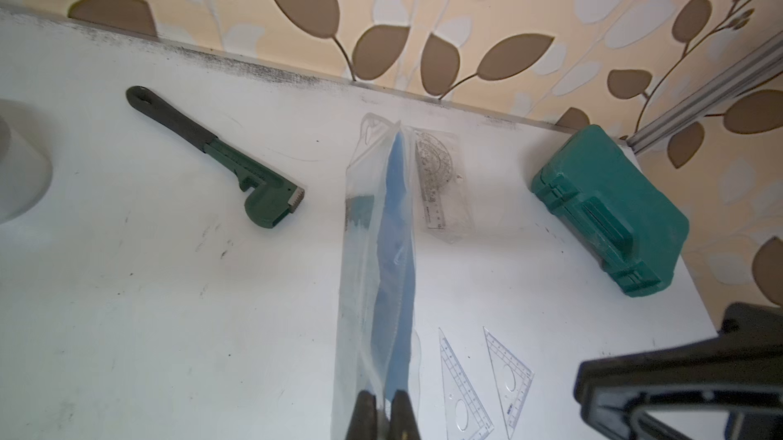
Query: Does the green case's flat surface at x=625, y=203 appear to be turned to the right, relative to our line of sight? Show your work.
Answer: Normal (right, down, forward): (0.30, -0.44, -0.85)
Result: Yes.
